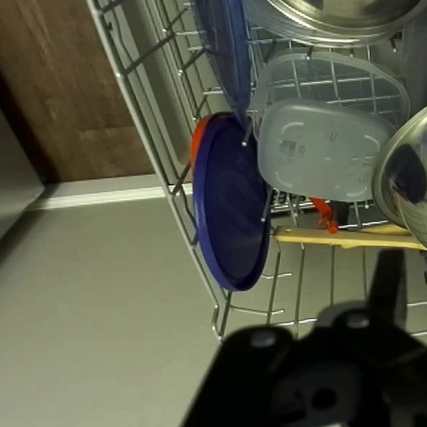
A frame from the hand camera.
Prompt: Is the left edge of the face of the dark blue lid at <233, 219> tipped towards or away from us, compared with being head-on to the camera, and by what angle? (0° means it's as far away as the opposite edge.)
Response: 67° towards us

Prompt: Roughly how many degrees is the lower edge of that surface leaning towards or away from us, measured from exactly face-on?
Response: 2° away from us

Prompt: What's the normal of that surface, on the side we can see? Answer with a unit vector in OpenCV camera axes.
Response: x=0.91, y=0.01, z=-0.42

